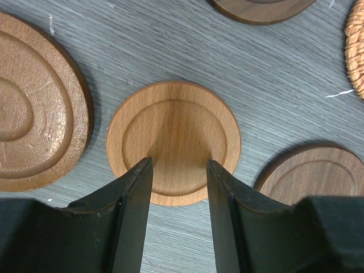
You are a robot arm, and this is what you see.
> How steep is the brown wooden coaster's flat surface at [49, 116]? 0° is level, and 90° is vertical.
4°.
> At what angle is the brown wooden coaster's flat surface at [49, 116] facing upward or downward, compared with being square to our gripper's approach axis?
31° up.
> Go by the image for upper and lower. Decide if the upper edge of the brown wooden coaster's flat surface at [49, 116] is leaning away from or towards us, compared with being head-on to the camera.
Towards.
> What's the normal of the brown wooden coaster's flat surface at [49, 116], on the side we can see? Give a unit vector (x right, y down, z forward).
[0.00, 0.32, -0.95]
